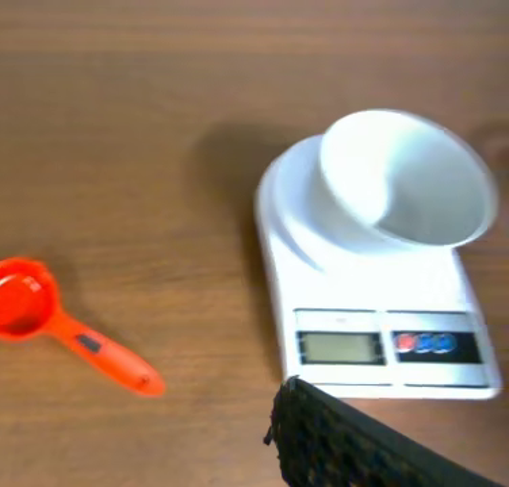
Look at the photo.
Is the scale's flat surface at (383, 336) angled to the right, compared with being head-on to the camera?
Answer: yes
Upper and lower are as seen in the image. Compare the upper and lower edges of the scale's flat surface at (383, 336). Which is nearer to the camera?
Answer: lower
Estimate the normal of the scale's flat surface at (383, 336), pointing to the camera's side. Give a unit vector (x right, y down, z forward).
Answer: x=0.39, y=-0.35, z=-0.85
